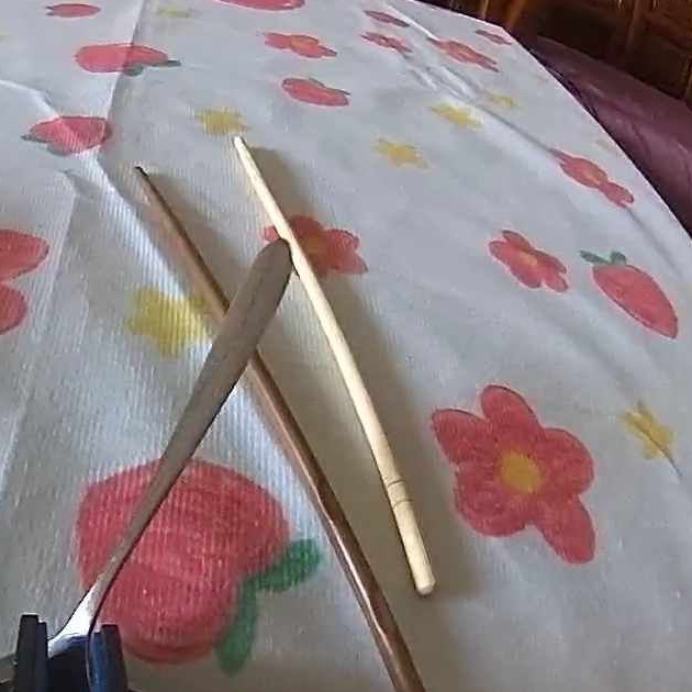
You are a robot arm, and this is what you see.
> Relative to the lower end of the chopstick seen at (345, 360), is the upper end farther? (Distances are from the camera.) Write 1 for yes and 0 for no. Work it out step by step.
Ends: upper (234, 137); lower (429, 593)
Axis, lower to upper (right, down, forward): x=-0.31, y=-0.71, z=0.63
Result: 1
